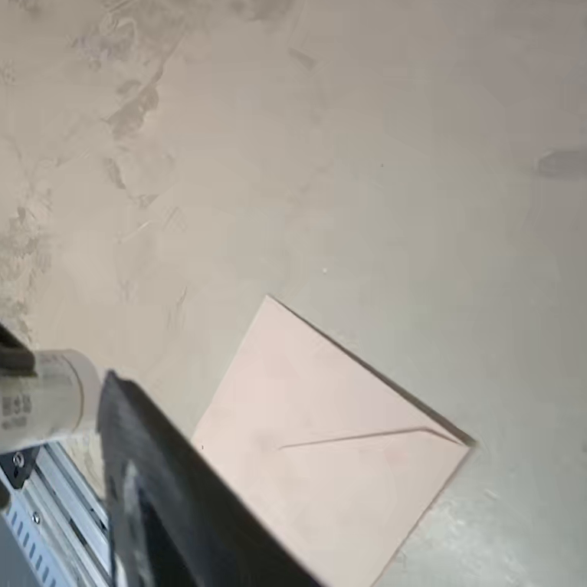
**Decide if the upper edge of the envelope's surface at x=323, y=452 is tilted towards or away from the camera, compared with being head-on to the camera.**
Towards

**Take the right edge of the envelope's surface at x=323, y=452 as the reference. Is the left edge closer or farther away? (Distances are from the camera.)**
Farther away

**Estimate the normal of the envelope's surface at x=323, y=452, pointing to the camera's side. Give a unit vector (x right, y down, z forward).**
x=-0.46, y=0.10, z=-0.88

